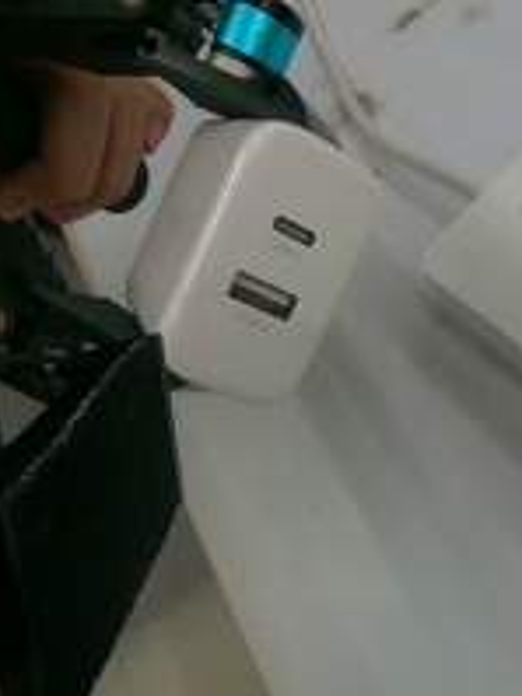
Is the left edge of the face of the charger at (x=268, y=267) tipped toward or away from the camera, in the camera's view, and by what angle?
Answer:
9 degrees toward
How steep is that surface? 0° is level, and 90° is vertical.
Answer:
65 degrees
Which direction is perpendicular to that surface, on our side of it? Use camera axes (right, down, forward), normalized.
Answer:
[0.14, 0.21, -0.97]
